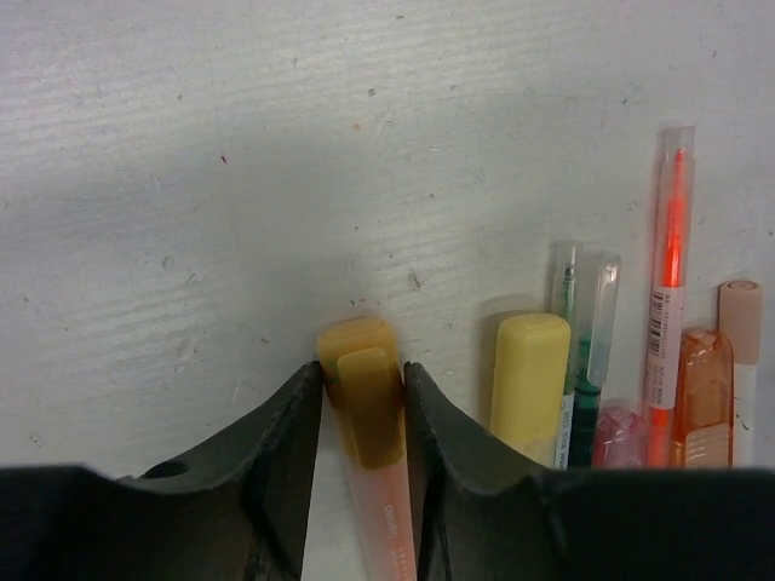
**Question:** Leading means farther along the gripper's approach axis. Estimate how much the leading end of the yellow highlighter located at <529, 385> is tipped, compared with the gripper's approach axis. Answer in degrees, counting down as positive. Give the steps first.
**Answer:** Ends: upper <533, 312>; lower <524, 462>
Axis, lower to upper (right, down, forward): [-0.03, -0.96, -0.28]
Fingers: [0.00, -0.74, 0.67]
Result: -58

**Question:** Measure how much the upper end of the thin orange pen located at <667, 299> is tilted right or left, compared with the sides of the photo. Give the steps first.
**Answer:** Ends: upper <678, 128>; lower <655, 467>
Result: right by 4 deg

